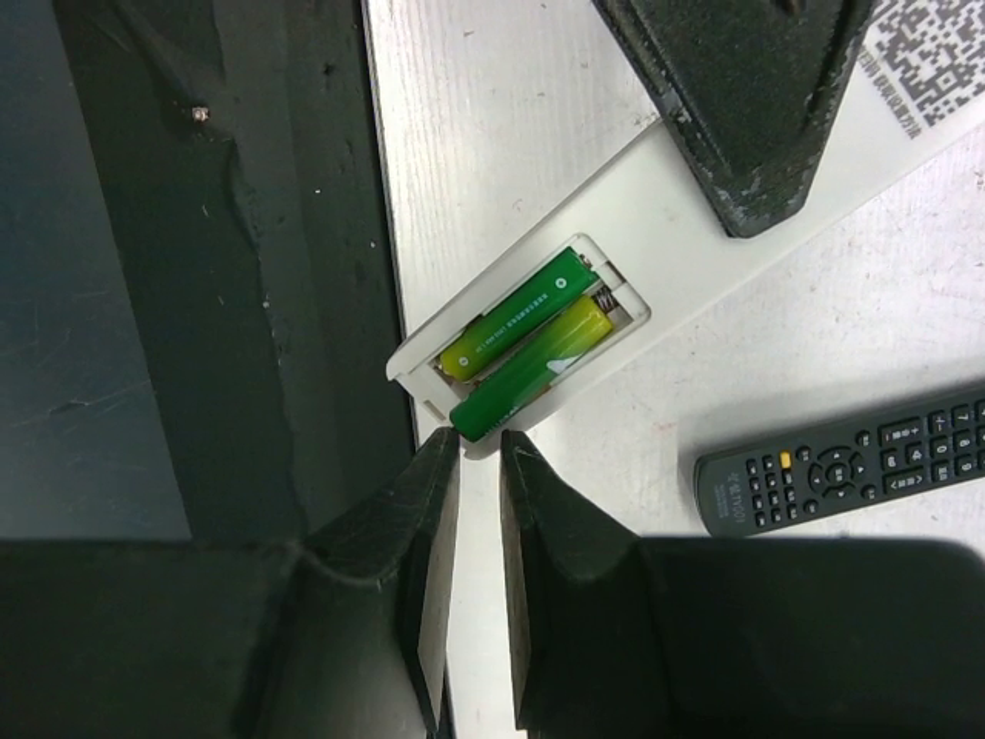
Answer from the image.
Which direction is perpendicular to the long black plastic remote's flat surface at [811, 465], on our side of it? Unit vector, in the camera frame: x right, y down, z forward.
x=0.01, y=0.28, z=-0.96

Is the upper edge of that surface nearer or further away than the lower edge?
Nearer.

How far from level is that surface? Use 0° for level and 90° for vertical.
4 degrees.

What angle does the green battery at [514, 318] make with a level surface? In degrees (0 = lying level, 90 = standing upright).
14 degrees.

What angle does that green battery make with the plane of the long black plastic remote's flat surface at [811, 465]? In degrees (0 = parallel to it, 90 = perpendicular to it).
18 degrees.

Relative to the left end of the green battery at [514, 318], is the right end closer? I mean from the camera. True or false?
True.

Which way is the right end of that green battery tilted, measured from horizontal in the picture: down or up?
Up.

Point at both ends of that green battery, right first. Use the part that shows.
[585, 262] and [444, 372]

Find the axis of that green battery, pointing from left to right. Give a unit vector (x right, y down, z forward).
x=0.71, y=-0.53, z=-0.46

